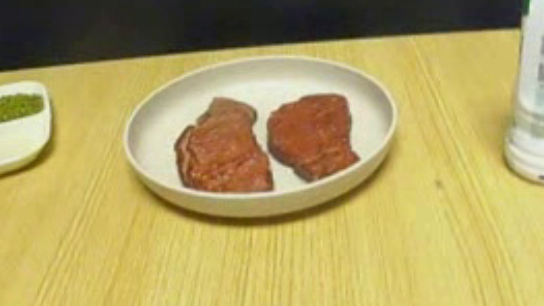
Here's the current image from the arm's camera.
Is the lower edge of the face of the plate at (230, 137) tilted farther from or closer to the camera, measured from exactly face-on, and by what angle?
closer by 57 degrees
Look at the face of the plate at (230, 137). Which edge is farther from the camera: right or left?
left
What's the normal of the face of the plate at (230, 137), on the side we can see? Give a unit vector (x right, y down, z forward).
x=-0.11, y=-0.81, z=-0.58
